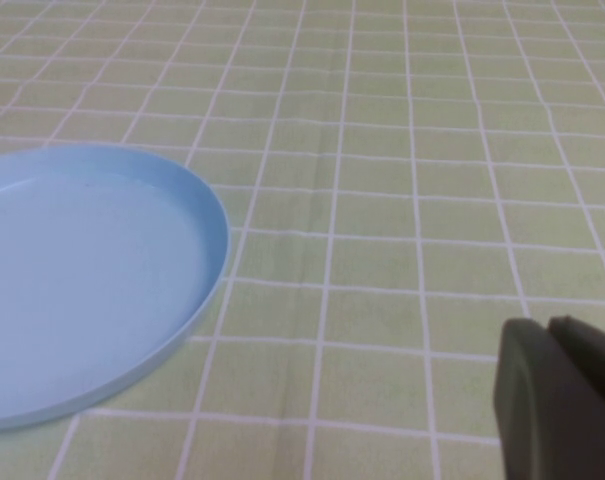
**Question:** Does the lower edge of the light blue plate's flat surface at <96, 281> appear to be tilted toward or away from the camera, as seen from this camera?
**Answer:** Toward the camera.

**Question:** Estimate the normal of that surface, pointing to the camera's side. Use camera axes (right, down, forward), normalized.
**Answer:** x=-0.02, y=-0.74, z=-0.68

